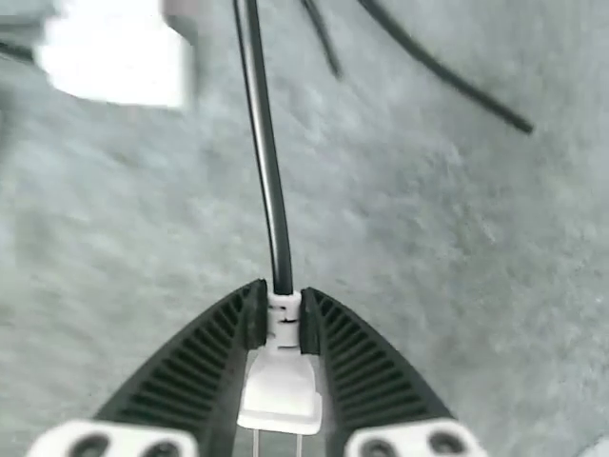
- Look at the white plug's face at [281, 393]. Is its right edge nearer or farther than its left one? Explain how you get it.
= Normal (right, down, forward): x=-0.11, y=0.00, z=-0.99
Result: nearer
